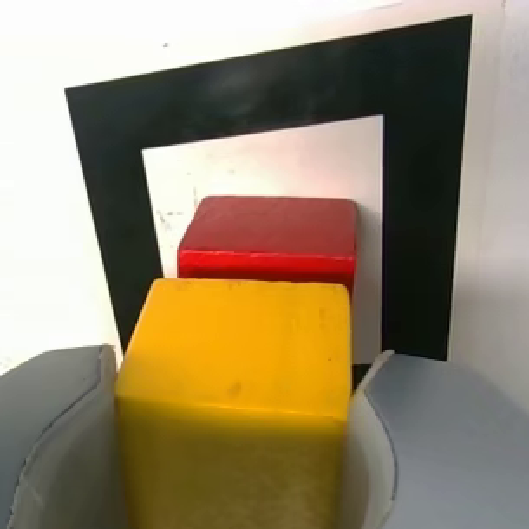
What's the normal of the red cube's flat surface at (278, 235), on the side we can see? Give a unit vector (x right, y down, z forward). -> [0.04, -0.92, -0.38]
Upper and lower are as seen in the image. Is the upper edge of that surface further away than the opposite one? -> yes
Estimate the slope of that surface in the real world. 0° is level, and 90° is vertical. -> 90°
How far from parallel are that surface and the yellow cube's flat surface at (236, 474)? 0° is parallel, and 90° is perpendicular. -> 89°
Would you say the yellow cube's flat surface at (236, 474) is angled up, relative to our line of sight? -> no
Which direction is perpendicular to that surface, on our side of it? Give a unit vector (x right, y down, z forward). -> [-0.06, 0.40, -0.91]
